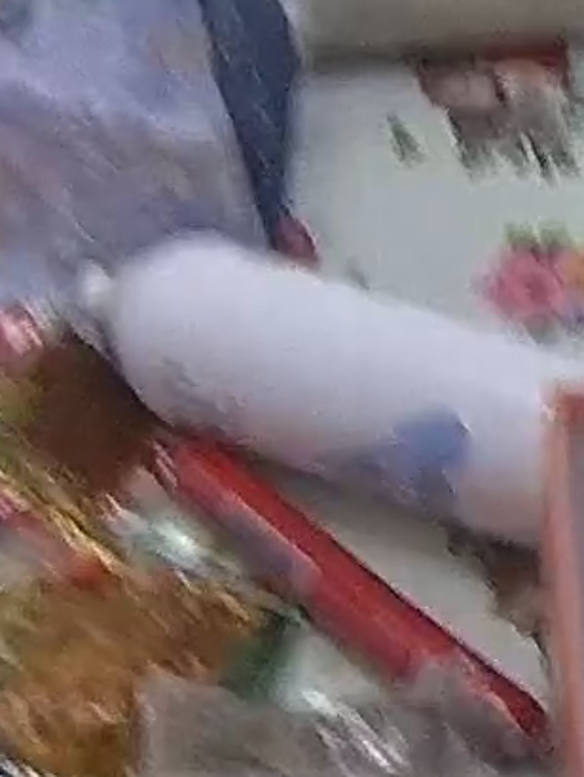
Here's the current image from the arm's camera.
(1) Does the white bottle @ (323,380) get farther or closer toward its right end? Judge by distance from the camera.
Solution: Closer
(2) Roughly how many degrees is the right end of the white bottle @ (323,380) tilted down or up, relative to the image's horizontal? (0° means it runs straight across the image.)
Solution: 20° down
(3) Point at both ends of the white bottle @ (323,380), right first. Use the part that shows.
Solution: (562,465) and (91,291)
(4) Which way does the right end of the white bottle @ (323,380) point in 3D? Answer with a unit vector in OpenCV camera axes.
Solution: [0.87, 0.30, -0.40]
